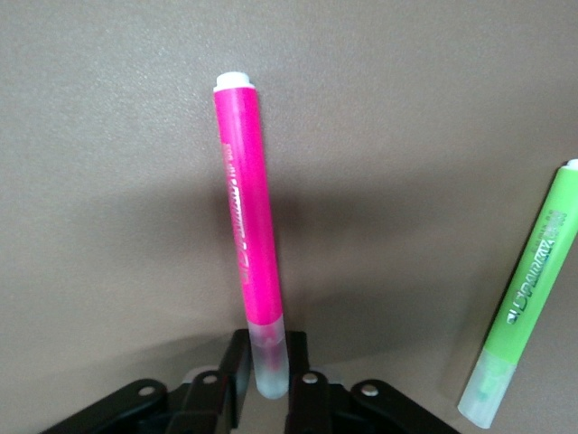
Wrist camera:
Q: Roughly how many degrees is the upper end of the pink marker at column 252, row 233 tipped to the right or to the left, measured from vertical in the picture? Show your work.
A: Ends: upper column 232, row 72; lower column 274, row 398
Result: Left by 7 degrees.
